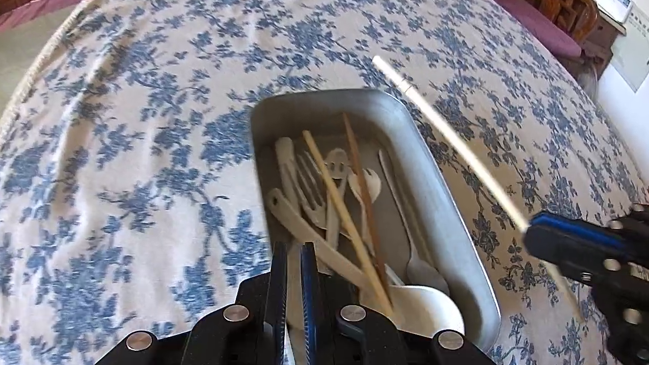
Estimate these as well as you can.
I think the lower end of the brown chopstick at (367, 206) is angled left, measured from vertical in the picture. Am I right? No
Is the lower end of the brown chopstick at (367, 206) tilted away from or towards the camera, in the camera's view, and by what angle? Towards the camera by 24°
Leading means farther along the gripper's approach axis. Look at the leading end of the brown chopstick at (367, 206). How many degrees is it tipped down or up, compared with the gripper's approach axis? Up by 44°
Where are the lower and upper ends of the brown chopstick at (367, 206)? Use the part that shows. (386, 301) and (344, 112)
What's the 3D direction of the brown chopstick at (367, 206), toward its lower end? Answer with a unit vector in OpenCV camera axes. (0.15, 0.87, -0.47)
